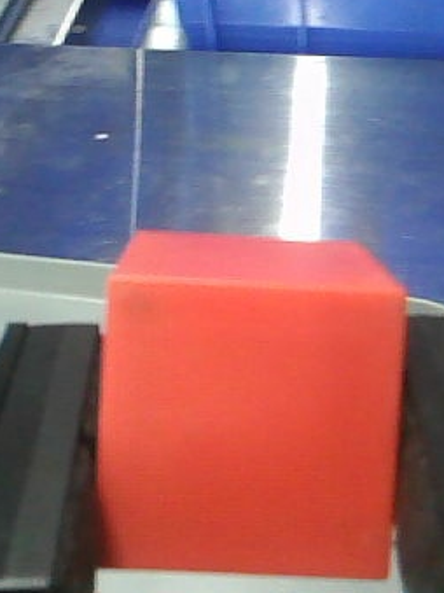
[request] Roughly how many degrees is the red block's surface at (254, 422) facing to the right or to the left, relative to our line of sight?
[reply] To the right by 4 deg.
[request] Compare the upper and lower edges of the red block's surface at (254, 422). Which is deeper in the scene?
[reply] The lower edge.
